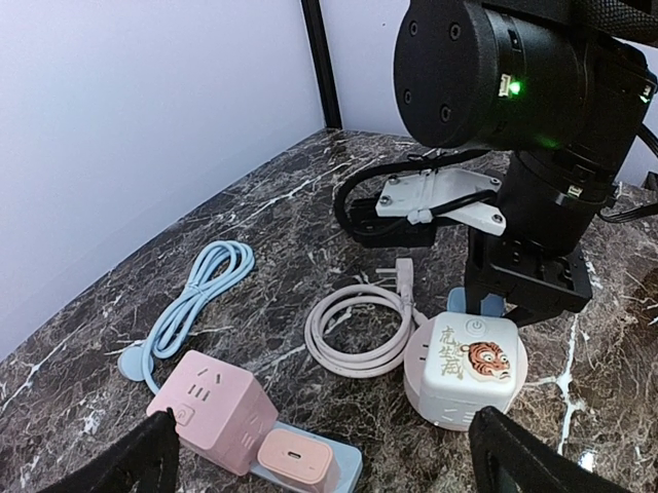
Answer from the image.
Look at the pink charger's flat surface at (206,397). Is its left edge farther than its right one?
yes

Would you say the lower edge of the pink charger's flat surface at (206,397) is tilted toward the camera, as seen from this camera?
yes

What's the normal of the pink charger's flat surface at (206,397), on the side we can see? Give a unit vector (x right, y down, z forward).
(-0.16, -0.77, -0.62)

